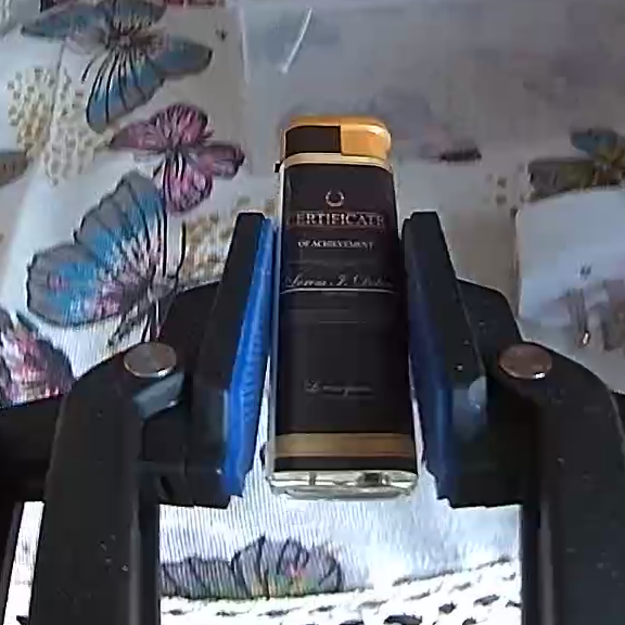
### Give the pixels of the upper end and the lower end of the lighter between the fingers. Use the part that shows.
(332, 117) and (348, 499)

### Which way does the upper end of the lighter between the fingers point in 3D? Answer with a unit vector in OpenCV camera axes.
[-0.01, -0.86, 0.51]

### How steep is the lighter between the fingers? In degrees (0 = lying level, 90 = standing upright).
4°

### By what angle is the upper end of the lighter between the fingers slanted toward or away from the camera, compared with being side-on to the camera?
34° away

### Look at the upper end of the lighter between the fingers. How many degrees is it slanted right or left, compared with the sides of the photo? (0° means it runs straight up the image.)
2° left

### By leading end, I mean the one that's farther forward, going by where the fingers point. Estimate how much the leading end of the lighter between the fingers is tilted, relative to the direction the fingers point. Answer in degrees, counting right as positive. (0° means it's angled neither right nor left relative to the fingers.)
-2

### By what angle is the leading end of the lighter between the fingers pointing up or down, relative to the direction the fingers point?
23° up

